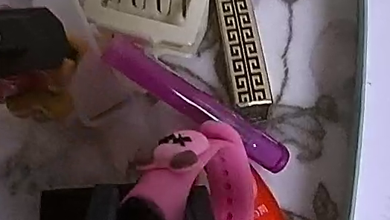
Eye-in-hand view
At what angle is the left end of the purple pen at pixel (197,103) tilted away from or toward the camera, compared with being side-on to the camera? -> Toward by 11°.
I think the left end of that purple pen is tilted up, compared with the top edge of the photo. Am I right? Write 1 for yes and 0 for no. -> 1
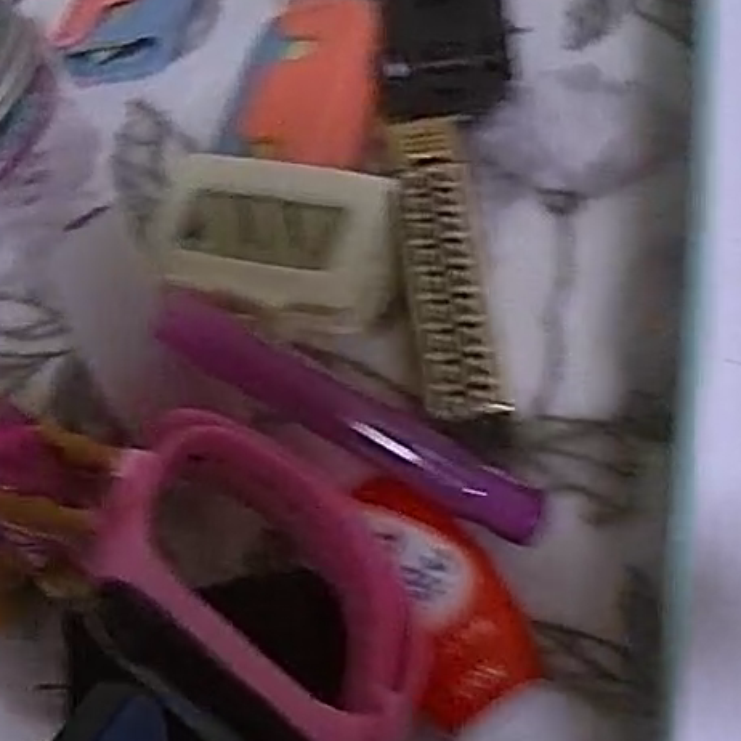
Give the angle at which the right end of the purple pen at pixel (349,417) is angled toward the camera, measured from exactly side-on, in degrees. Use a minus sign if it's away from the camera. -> -1
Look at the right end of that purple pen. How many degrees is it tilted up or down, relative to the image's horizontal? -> Down by 30°.
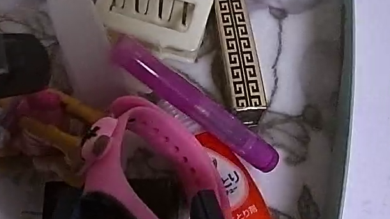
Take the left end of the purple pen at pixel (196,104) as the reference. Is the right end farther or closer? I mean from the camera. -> Farther.
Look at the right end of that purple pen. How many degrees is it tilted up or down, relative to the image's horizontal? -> Down by 37°.
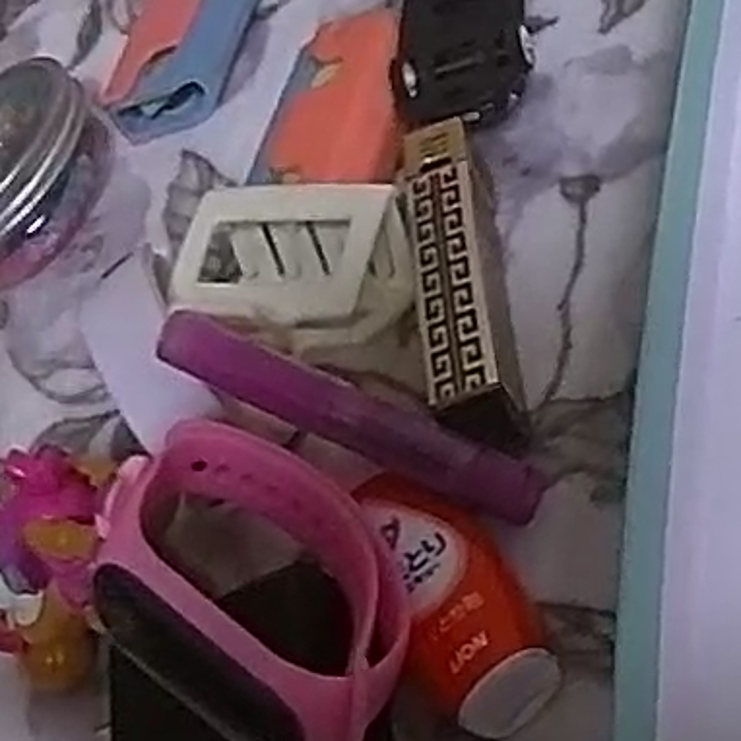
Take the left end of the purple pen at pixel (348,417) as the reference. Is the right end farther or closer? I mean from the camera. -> Closer.
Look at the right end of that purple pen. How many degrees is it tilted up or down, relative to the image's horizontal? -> Down by 25°.
